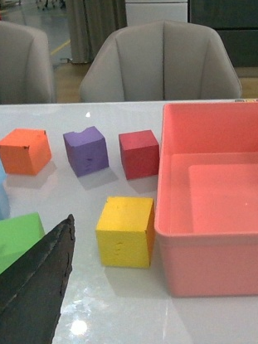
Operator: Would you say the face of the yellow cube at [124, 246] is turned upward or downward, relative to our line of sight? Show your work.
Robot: Normal (right, down, forward): [-0.19, 0.58, -0.79]
Result: Down.
